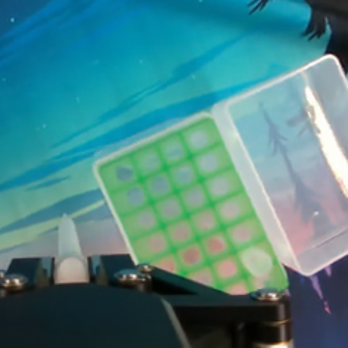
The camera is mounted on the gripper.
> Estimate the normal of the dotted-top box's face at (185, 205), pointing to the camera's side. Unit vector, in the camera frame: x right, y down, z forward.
x=0.15, y=0.09, z=-0.98
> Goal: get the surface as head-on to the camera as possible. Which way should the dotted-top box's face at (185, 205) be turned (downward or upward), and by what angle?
turn it up by 8°
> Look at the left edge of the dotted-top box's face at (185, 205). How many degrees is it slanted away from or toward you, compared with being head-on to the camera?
toward by 10°
